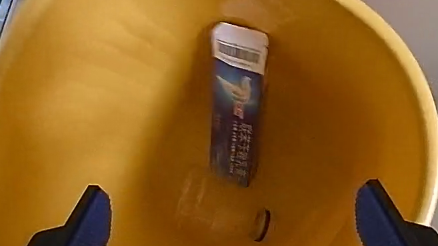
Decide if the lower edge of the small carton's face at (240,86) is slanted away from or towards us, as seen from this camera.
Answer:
Away from us
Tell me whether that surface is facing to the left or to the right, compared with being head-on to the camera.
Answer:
To the left
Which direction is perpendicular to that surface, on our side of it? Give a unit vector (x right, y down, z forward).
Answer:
x=-0.35, y=0.66, z=-0.66
